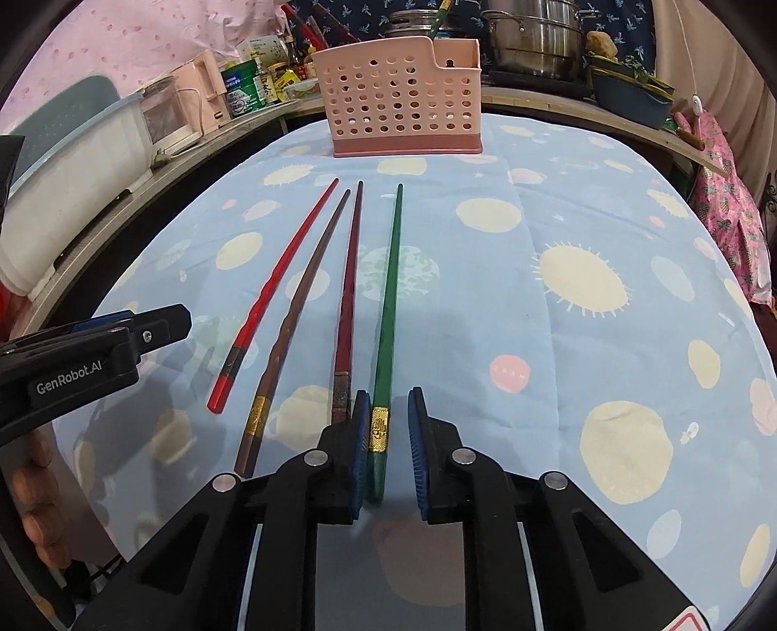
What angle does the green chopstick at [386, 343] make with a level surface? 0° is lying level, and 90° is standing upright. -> 1°
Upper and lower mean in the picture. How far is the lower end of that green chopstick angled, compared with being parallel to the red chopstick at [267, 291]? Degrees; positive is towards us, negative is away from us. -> 2
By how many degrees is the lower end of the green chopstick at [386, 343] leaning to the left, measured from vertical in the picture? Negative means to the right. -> 5
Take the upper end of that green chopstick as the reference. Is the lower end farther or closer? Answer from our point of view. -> closer
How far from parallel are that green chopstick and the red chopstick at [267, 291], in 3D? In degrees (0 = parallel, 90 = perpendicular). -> 6°
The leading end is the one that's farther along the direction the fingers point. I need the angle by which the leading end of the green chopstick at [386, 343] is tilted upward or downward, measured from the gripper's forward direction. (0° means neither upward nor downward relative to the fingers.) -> up by 37°
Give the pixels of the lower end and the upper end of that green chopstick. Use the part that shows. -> [373, 502] and [400, 183]
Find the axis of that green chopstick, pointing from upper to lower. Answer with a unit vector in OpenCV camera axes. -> [-0.07, 0.77, -0.64]
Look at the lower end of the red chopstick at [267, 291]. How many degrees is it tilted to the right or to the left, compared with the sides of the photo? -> left by 28°
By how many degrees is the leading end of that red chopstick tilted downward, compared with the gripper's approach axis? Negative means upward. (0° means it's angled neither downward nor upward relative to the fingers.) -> -39
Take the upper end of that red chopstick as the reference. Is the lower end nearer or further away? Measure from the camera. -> nearer
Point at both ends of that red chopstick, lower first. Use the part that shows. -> [212, 412] and [337, 178]
